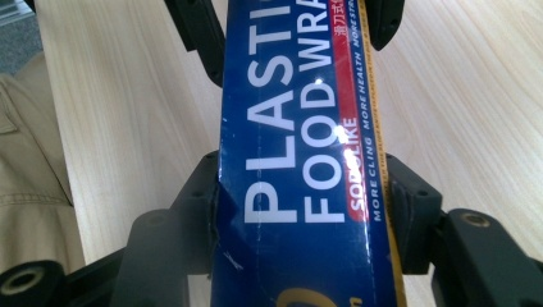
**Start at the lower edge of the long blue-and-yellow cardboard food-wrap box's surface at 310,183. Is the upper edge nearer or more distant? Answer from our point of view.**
more distant

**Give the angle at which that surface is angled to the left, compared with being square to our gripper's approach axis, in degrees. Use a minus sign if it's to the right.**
10

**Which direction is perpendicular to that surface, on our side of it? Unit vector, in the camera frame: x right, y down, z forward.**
[-0.14, -0.32, -0.94]

